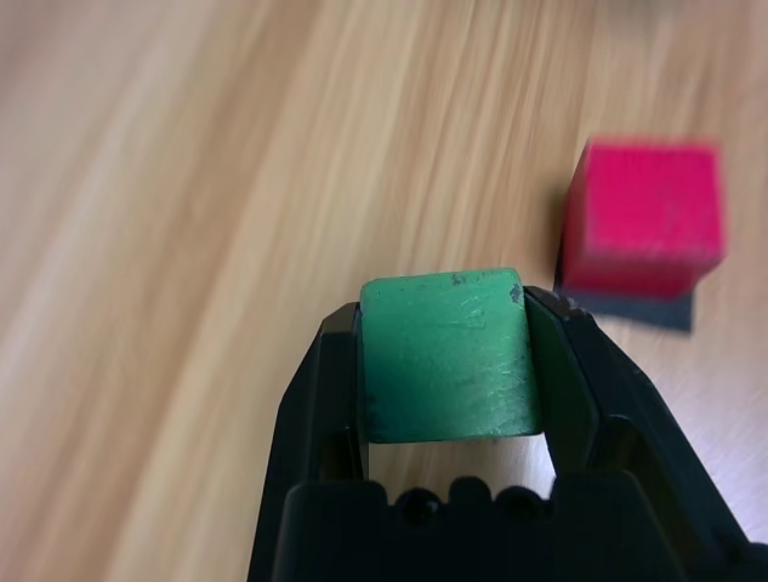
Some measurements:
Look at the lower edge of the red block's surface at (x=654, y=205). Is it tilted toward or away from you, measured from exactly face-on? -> Toward me
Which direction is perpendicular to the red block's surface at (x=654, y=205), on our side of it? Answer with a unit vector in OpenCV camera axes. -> x=-0.17, y=-0.31, z=-0.94
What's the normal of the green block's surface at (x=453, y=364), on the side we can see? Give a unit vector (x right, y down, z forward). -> x=-0.12, y=-0.28, z=-0.95
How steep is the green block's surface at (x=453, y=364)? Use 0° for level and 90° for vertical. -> 4°
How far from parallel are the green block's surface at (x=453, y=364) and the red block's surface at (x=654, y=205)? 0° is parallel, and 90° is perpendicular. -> 4°
